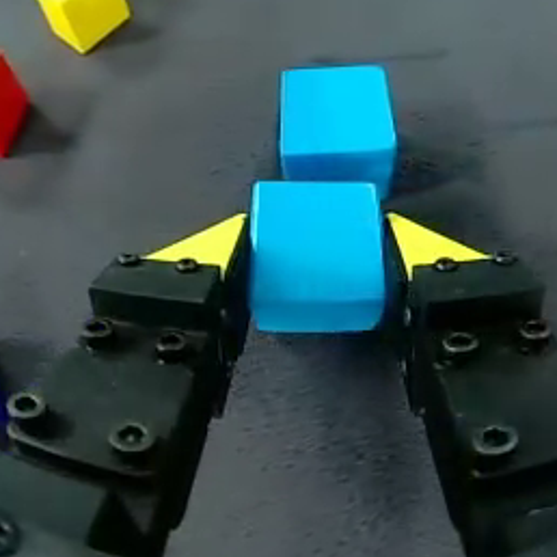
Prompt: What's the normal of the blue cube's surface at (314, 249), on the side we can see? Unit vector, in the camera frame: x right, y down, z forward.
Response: [-0.07, -0.31, -0.95]

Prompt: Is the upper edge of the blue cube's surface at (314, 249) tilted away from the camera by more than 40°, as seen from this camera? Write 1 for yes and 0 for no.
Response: 0

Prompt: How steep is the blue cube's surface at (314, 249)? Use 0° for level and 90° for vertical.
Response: 2°.

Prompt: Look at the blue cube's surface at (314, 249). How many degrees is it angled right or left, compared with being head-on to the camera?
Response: 0°.

